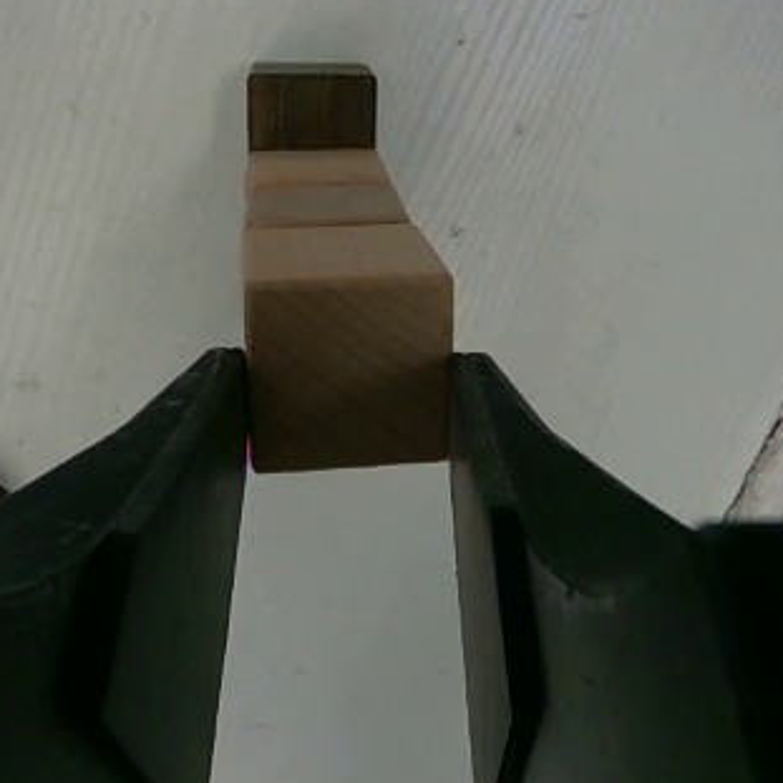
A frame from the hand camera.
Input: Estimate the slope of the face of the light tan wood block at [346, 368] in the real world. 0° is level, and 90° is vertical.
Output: 3°
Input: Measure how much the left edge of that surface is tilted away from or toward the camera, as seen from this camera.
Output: 6° toward
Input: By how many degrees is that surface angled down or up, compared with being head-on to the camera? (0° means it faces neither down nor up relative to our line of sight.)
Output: 19° down
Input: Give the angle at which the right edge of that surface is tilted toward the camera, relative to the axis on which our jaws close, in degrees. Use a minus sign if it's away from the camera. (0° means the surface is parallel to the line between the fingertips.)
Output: -7
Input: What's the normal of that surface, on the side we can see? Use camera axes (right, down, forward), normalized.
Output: x=0.13, y=0.35, z=-0.93
